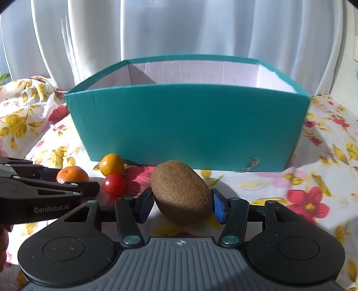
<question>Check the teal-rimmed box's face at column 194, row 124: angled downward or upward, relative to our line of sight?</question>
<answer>Down</answer>
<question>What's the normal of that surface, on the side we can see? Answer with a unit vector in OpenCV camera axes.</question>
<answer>(-0.13, 0.63, -0.77)</answer>
